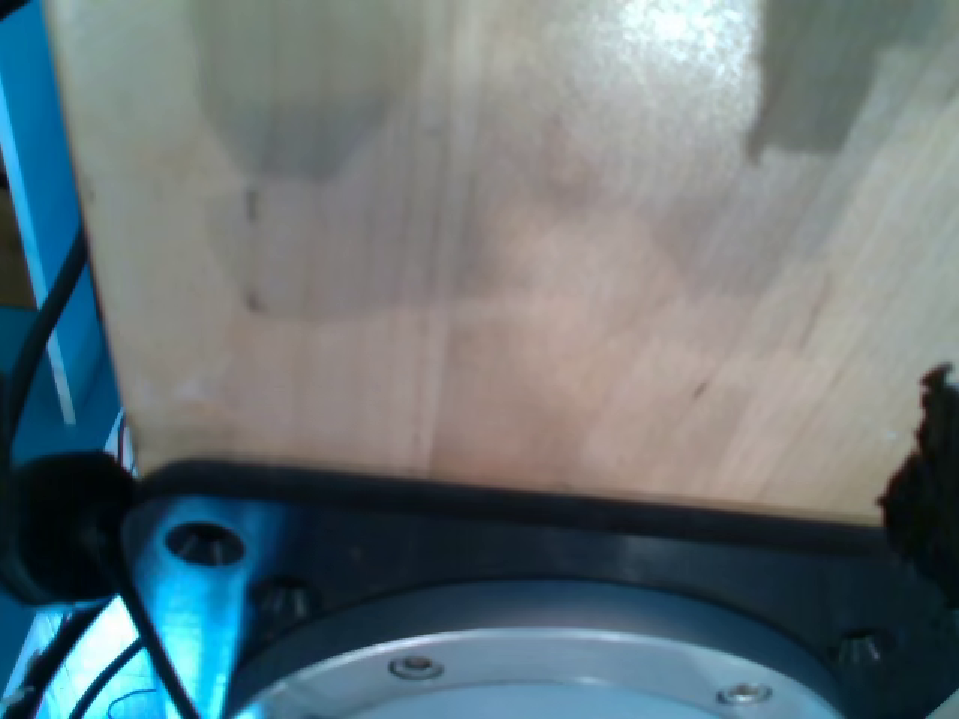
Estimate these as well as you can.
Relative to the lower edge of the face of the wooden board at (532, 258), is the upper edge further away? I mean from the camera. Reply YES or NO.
NO

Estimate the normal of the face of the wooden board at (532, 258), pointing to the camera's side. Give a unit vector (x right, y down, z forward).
(-0.01, 0.67, -0.74)

